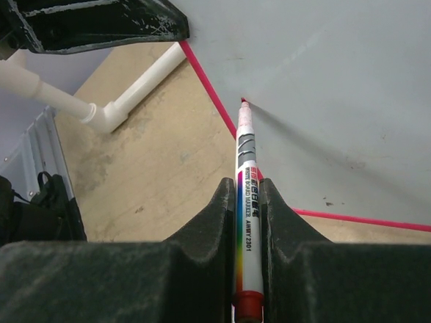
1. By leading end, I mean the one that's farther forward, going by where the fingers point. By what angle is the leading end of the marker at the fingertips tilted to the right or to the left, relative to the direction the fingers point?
Left by 2 deg
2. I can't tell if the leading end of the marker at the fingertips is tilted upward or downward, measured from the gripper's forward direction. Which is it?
Down
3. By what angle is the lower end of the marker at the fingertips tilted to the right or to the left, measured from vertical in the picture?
Right by 2 deg
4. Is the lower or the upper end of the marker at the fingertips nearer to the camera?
Lower
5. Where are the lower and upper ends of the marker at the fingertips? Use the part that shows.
(251, 322) and (244, 100)
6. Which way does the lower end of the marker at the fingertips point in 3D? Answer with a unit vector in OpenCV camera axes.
x=-0.06, y=0.59, z=-0.81
